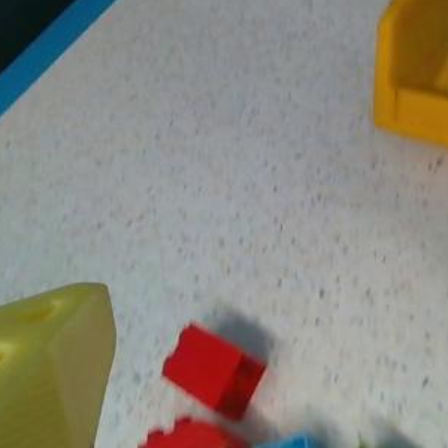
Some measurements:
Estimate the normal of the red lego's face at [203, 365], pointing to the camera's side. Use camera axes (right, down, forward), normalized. (-0.44, -0.42, -0.79)
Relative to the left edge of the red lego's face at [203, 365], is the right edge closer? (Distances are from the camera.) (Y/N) Y
